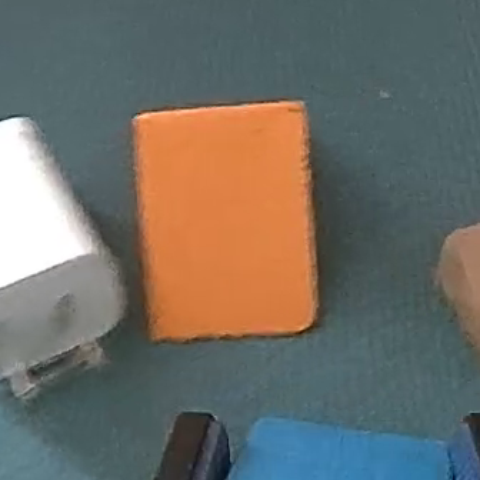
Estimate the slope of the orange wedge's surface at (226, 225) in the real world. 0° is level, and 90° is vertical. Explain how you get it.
Normal (right, down, forward): (0.03, 0.09, -1.00)
Up: (-0.01, -0.65, -0.76)
Result: 45°.
